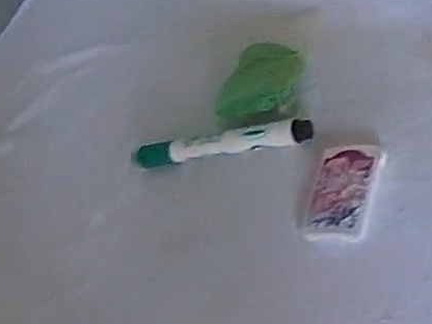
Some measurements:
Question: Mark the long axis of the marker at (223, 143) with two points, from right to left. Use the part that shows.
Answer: (314, 129) and (133, 159)

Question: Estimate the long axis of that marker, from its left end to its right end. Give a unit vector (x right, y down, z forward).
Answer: [0.78, -0.11, -0.62]

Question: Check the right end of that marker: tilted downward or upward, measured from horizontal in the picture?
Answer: up

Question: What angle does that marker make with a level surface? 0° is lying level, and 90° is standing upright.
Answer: 0°

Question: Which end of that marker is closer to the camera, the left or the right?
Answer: right

